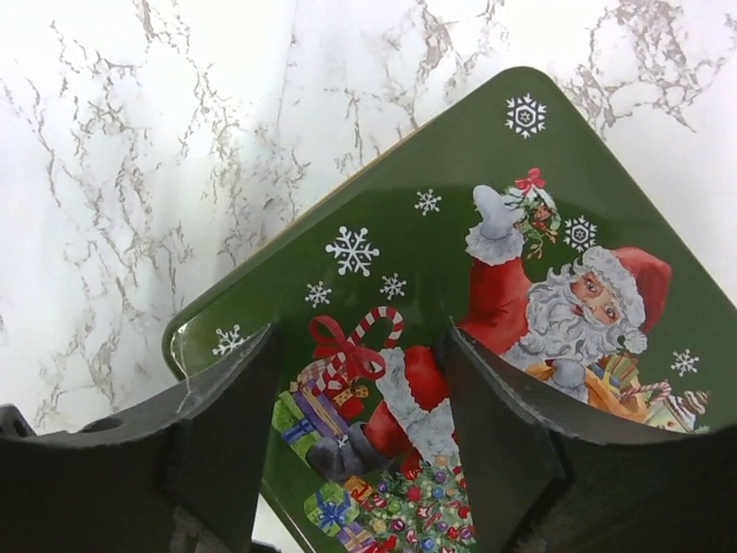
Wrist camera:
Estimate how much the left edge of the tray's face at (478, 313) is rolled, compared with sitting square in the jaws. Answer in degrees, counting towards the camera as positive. -2
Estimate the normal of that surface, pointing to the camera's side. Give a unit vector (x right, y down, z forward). (-0.03, -0.02, -1.00)
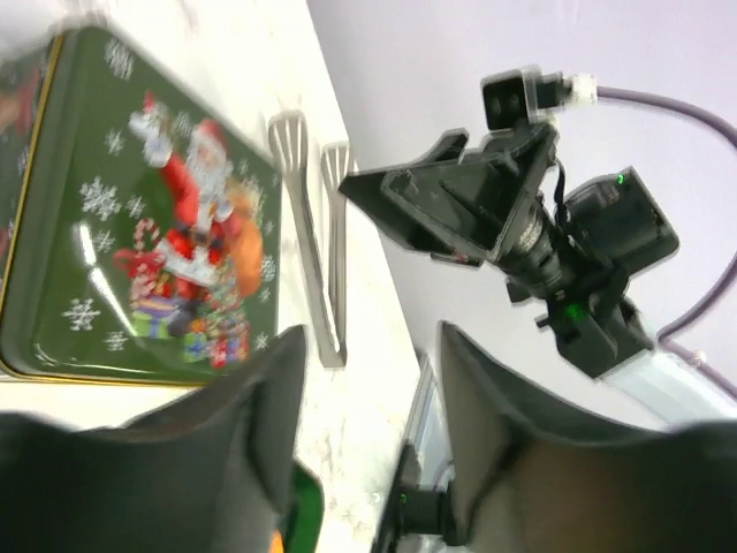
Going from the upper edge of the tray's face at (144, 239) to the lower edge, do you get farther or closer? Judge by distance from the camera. Closer.
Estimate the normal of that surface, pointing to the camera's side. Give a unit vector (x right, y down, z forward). (0.91, -0.12, -0.39)
